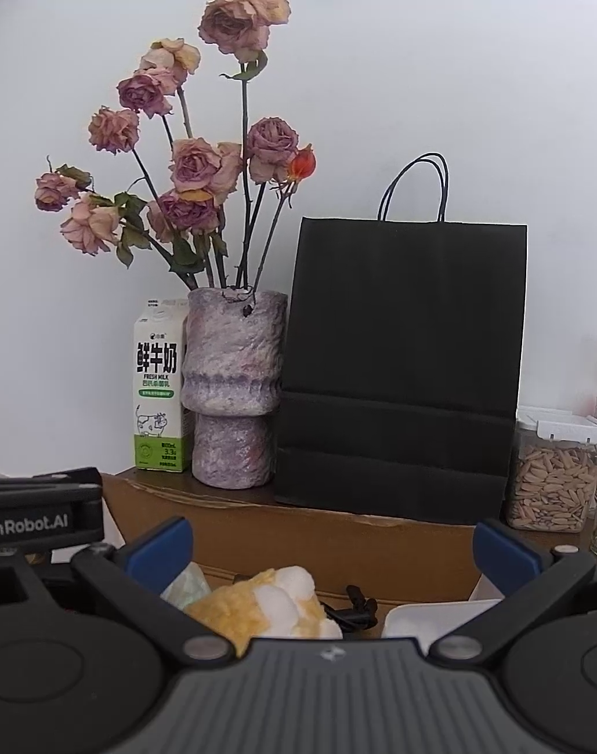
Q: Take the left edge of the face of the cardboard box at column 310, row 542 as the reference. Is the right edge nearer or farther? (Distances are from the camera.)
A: Nearer
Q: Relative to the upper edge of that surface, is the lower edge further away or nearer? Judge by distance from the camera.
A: Further away
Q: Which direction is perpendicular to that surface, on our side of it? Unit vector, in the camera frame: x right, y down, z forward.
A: x=-0.24, y=0.11, z=-0.96
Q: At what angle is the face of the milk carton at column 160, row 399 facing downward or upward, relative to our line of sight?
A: Downward by 8 deg
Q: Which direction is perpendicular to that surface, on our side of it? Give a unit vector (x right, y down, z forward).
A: x=-0.07, y=0.08, z=-0.99
